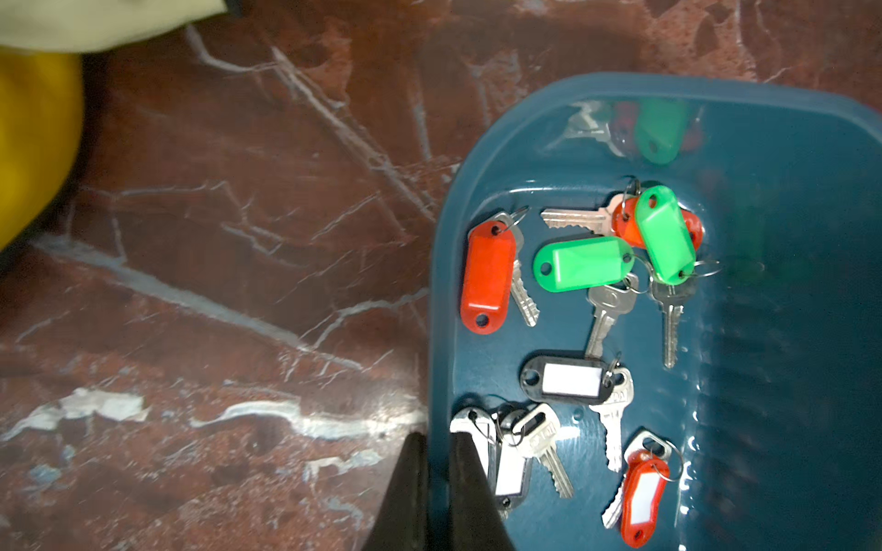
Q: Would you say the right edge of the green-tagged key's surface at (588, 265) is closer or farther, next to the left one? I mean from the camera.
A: Farther
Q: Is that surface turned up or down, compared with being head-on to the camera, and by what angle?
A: Down by 3 deg
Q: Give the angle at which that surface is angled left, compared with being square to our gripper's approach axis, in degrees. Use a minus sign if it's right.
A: -4
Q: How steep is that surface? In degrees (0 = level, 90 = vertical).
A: 4 deg
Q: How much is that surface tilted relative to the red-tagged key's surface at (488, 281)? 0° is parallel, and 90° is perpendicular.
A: 4 deg
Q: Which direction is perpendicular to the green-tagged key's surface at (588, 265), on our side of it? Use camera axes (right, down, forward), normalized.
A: [0.08, 0.07, -0.99]
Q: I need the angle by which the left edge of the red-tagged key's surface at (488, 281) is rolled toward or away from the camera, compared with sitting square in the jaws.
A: Toward by 3 deg
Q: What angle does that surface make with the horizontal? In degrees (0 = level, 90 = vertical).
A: 5 deg
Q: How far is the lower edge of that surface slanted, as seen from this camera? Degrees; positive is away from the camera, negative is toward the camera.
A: 9
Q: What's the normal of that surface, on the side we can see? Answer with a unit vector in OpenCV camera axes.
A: [0.06, 0.13, -0.99]
